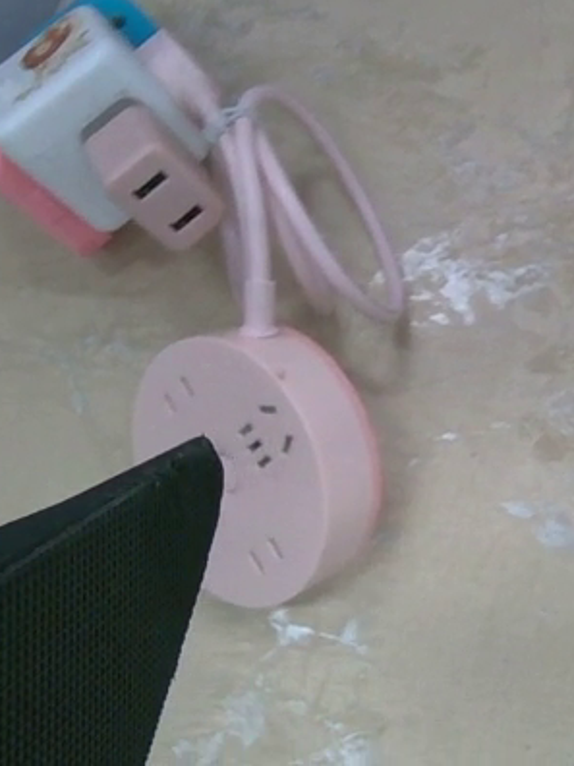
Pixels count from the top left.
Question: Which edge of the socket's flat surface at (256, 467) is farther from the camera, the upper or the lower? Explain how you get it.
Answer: Normal (right, down, forward): x=-0.69, y=0.22, z=-0.69
Result: Lower.

